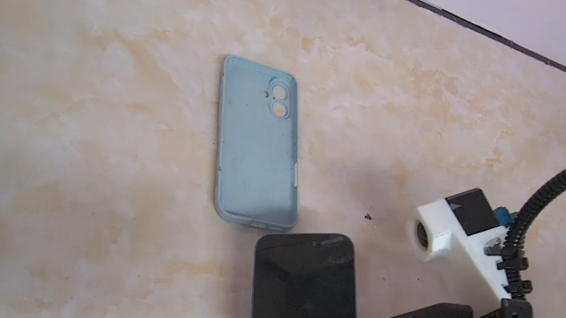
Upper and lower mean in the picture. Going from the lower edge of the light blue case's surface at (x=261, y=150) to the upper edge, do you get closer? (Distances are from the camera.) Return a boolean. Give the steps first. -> Normal (right, down, forward): (0.43, -0.50, -0.75)
Result: False
